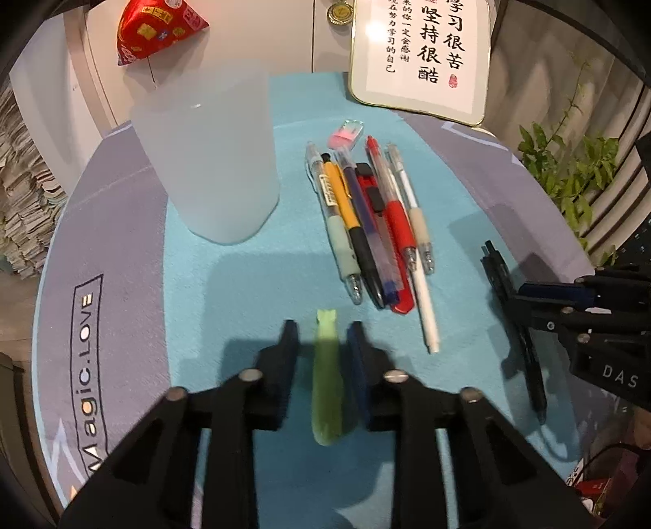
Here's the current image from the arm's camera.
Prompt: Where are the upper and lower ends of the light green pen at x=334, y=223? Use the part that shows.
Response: x=308, y=143 and x=358, y=304

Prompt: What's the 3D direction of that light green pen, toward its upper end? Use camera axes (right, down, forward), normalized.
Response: (-0.22, -0.87, 0.45)

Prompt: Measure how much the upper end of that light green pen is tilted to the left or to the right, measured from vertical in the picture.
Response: To the left by 17°.

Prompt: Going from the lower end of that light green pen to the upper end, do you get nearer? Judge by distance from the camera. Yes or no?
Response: No.

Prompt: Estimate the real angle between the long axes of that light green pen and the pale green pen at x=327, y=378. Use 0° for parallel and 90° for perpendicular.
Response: 14°.

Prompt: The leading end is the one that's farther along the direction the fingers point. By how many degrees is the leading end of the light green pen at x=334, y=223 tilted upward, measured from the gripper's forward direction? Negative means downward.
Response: 47

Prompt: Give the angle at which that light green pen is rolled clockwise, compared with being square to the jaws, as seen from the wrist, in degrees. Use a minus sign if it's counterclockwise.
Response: -17

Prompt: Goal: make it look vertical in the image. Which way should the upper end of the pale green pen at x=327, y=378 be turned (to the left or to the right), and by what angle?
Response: 0°.

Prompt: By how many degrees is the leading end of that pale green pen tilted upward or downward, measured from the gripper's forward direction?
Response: Upward by 44°.

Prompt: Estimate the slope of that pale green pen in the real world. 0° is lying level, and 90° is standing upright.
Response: 2°.

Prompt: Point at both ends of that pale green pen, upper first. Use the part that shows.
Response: x=327, y=309 and x=326, y=445

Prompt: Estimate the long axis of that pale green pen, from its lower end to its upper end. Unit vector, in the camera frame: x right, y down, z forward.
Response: (0.01, -0.86, 0.52)

